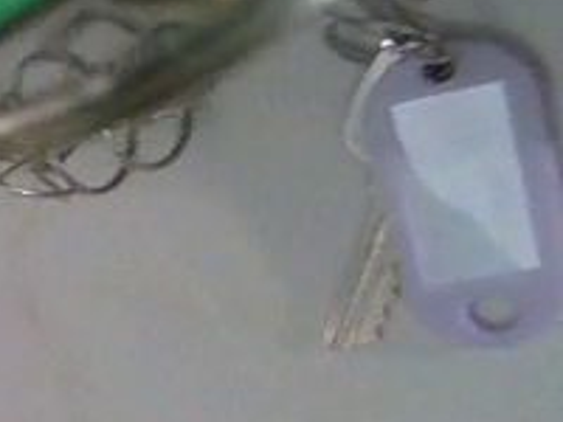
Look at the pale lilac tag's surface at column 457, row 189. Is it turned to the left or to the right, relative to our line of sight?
left
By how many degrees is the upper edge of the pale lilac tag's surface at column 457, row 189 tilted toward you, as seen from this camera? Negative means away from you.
17
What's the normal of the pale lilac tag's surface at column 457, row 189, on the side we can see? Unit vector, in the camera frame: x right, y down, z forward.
[-0.35, 0.29, -0.89]
